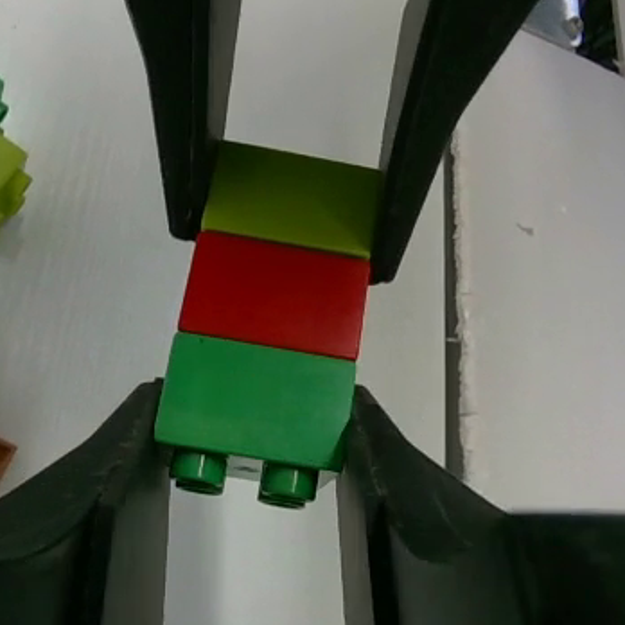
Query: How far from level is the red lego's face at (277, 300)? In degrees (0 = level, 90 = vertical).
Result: 22°.
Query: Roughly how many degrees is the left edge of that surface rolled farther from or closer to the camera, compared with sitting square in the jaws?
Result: Closer by 4°.
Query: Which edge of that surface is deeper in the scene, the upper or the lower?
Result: Upper.
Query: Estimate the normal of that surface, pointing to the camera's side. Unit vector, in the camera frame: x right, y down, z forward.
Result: x=0.09, y=-0.27, z=-0.96
